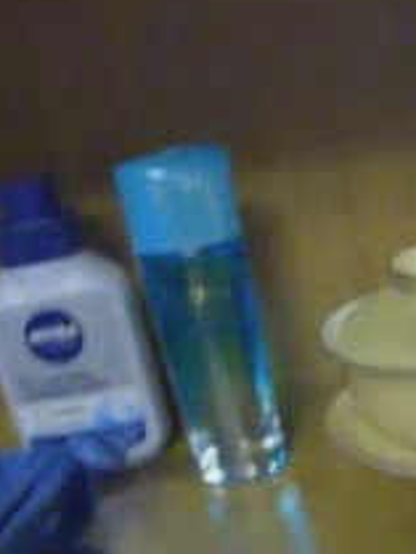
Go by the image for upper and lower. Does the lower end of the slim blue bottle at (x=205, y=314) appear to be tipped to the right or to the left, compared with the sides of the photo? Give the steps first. Ends: lower (x=250, y=479); upper (x=166, y=148)
Result: to the right
